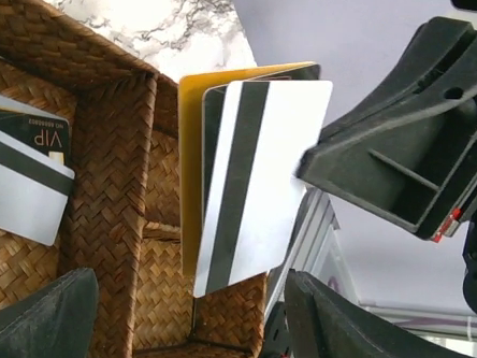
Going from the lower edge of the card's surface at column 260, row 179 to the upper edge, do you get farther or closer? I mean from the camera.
Closer.
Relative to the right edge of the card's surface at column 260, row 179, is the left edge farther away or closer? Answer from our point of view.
Closer.
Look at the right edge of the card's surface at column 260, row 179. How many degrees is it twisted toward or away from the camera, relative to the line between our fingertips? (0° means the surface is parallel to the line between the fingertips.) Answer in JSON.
{"direction": "away", "degrees": 37}
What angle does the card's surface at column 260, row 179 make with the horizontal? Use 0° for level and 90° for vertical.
29°.
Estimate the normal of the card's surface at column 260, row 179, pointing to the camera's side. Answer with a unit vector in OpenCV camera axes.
(0.65, 0.38, -0.65)
